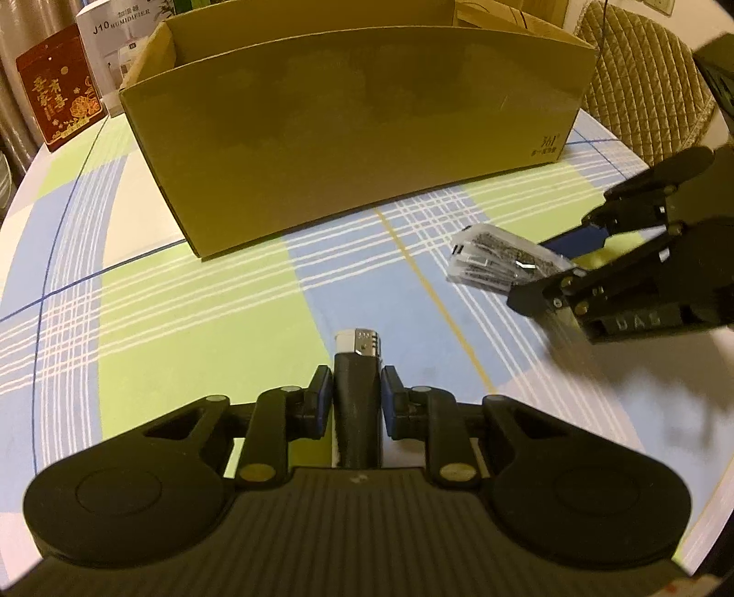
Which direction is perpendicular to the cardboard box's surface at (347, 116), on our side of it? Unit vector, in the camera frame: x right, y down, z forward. (0.40, 0.80, -0.45)
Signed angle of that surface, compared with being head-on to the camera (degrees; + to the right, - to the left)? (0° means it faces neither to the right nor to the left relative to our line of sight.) 24
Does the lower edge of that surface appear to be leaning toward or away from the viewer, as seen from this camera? Away from the viewer.
